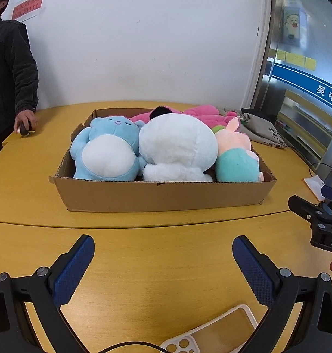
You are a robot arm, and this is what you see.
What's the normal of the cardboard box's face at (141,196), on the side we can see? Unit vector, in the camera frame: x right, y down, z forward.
[0.14, 0.71, -0.69]

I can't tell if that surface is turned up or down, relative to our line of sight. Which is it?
down

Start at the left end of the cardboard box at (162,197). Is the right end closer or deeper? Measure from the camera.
deeper

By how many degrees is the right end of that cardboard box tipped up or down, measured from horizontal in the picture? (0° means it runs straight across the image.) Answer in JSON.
{"direction": "none", "degrees": 0}

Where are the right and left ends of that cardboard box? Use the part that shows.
(276,194) and (48,196)

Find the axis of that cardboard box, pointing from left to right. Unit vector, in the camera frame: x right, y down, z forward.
[0.97, 0.02, 0.22]

